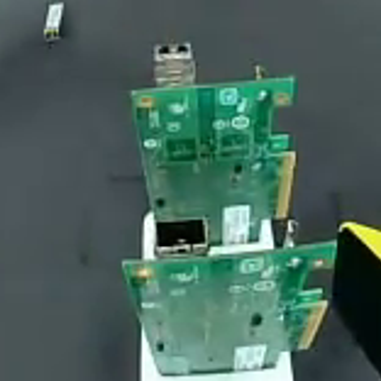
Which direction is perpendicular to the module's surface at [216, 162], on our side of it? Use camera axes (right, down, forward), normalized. (0.07, 0.81, -0.59)
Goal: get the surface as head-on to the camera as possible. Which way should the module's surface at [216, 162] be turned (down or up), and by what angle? Turn it up by 51°
